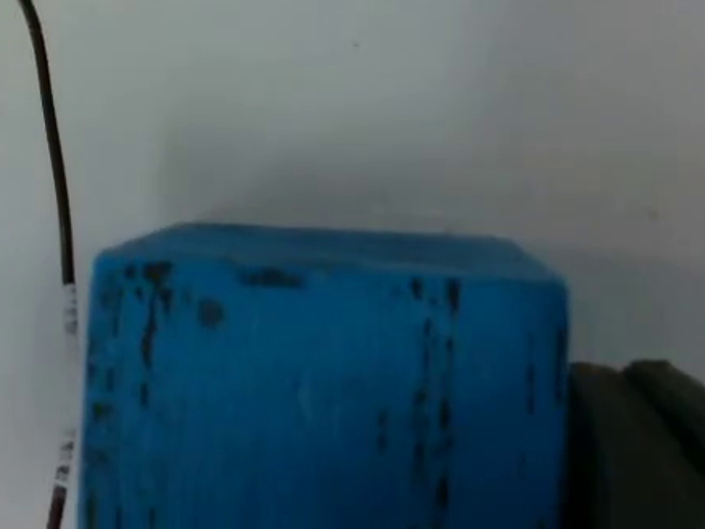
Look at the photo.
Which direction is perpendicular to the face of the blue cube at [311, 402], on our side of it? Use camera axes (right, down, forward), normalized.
x=-0.03, y=0.00, z=-1.00

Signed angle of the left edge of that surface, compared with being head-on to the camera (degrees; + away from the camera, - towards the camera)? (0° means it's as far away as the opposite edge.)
4

